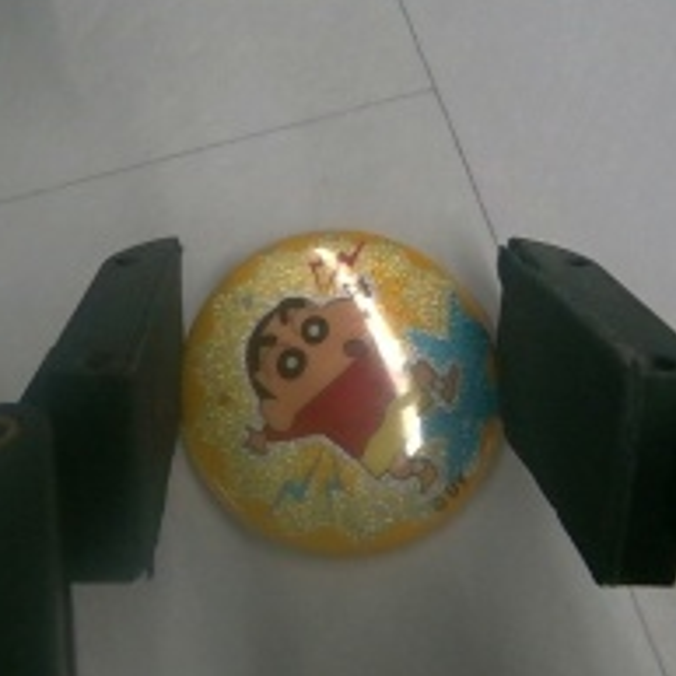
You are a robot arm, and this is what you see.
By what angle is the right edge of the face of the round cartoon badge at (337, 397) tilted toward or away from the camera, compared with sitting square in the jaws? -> 1 degree toward
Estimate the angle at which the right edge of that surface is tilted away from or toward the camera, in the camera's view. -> 4 degrees away
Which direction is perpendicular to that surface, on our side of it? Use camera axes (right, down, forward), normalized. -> [0.07, -0.17, -0.98]
